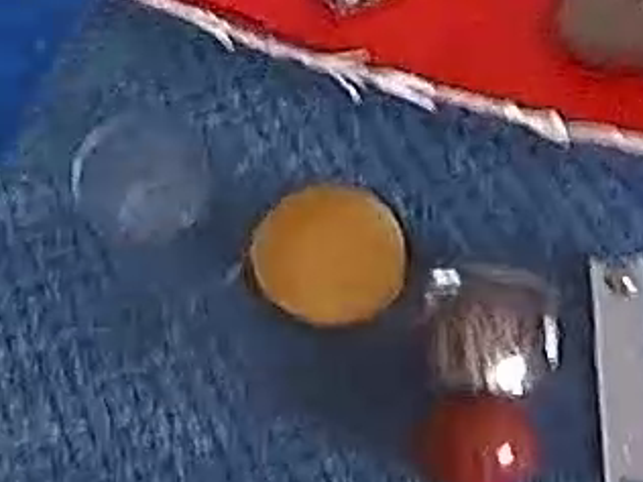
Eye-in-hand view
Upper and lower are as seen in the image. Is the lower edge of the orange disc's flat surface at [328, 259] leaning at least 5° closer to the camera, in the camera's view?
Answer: Yes
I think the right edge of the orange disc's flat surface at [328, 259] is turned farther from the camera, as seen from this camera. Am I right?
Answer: No
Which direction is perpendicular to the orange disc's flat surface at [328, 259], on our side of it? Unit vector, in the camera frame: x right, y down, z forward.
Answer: (-0.28, -0.36, -0.89)
